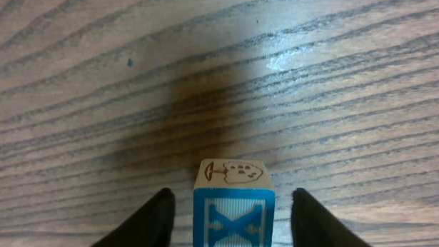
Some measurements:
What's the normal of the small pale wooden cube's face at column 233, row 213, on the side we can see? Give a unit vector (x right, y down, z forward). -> [-0.04, 0.07, -1.00]
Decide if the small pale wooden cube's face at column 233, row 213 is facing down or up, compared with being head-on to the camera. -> Down
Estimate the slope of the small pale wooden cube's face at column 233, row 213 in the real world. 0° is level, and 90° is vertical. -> 7 deg
